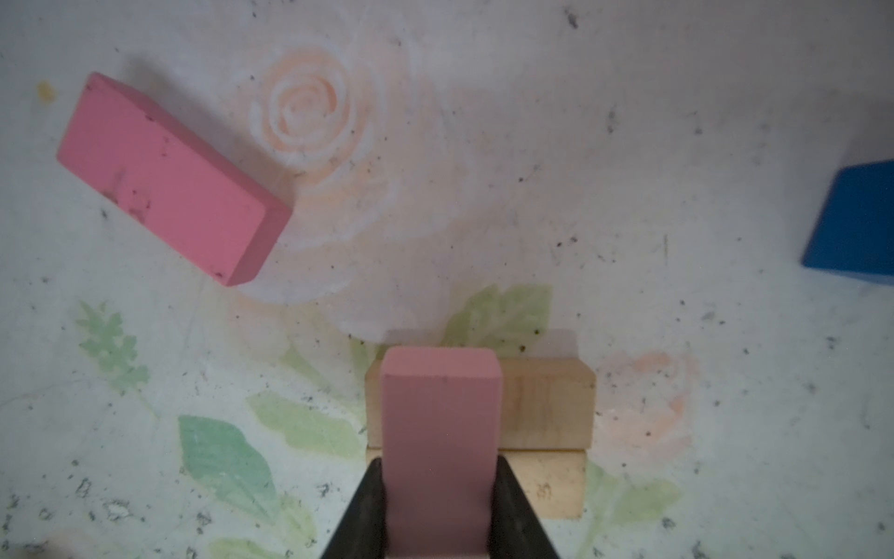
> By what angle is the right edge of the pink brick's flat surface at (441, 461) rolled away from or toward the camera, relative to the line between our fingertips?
toward by 2°
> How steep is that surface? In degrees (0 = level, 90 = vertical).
4°
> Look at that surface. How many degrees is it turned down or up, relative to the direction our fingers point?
up by 12°
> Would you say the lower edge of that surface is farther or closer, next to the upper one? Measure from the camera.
farther
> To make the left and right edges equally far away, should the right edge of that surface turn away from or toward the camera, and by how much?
turn it away from the camera by 2°
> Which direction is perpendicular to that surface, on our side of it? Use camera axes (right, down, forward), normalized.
[0.00, 0.21, -0.98]
